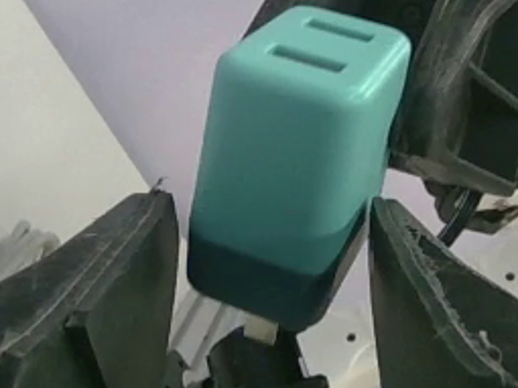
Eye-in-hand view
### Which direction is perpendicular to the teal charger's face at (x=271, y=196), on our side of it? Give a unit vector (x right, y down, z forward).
[-0.31, 0.46, -0.84]

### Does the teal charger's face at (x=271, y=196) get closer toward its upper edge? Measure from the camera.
Yes

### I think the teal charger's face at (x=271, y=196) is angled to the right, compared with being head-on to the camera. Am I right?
No

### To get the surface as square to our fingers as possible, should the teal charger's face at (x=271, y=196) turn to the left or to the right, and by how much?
Turn it right by 17°

